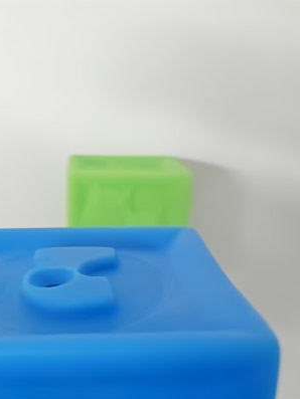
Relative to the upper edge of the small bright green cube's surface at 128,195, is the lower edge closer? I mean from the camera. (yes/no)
No
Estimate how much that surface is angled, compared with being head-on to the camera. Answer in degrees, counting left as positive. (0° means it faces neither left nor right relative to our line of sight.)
-5
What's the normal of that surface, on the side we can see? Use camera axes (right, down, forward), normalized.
x=0.12, y=0.19, z=-0.97
